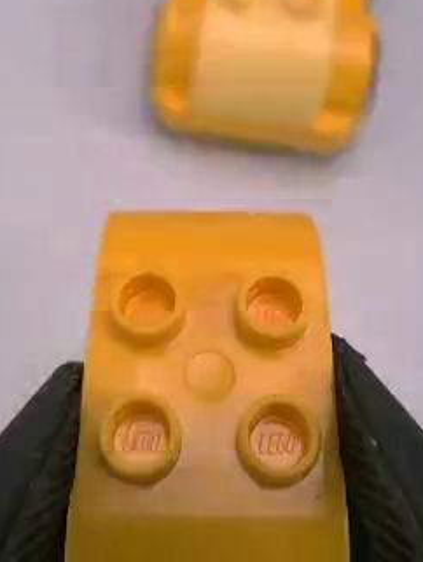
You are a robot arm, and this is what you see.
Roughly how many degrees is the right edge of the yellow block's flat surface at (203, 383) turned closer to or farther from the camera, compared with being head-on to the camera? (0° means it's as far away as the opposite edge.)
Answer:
1° farther
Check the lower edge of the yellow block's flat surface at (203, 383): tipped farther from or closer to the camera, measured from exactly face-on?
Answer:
closer
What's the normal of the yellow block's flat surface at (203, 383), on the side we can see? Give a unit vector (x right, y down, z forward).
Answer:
(0.03, -0.39, -0.92)
